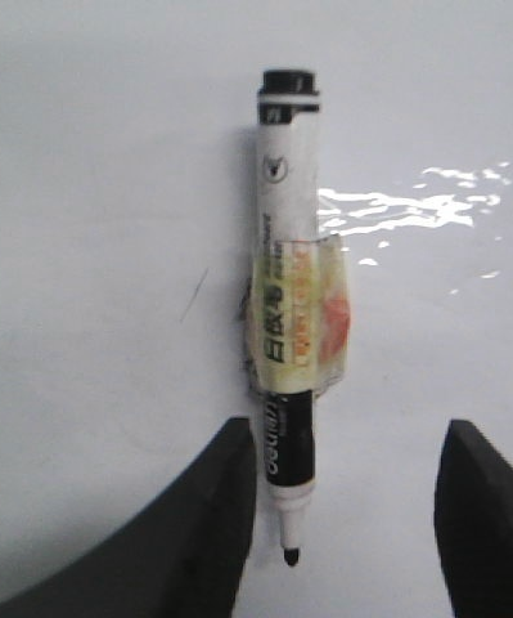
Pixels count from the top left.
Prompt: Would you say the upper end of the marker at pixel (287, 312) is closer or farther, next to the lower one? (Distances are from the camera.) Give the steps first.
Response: Ends: upper (283, 69); lower (290, 565)
Axis, lower to upper (right, down, forward): x=-0.03, y=-0.95, z=-0.31
Result: Closer

